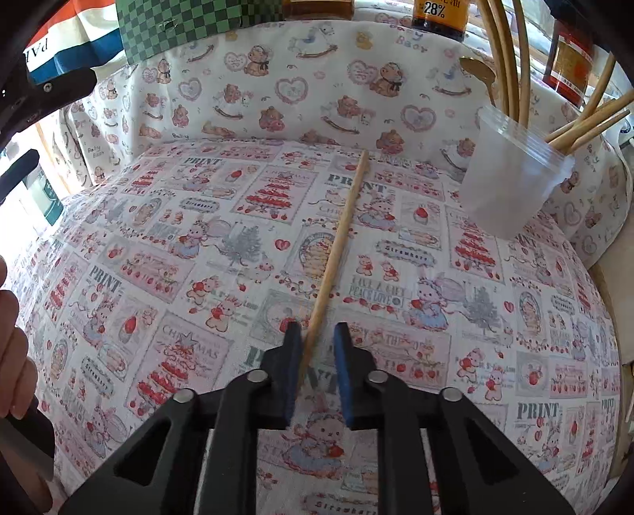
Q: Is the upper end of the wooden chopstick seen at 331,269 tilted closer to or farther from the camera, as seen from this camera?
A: Farther
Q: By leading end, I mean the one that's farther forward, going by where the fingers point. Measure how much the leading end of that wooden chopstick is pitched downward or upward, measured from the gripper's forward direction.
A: 42° up
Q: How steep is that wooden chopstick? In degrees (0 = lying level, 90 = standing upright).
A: 1°
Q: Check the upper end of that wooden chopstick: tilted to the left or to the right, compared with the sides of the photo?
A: Right
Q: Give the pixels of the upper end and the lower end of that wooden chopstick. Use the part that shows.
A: 365,150 and 295,388
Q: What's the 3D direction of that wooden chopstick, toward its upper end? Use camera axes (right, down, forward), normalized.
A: [0.27, -0.78, 0.56]
